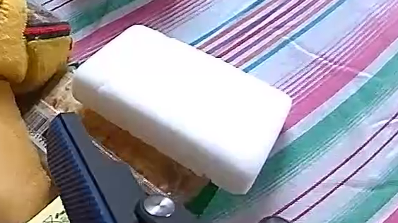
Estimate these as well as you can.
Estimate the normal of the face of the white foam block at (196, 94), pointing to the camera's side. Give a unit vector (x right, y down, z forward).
(0.21, -0.69, -0.69)
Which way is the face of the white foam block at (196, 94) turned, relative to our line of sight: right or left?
Right.
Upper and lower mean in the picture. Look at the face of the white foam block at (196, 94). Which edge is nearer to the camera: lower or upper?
Lower.
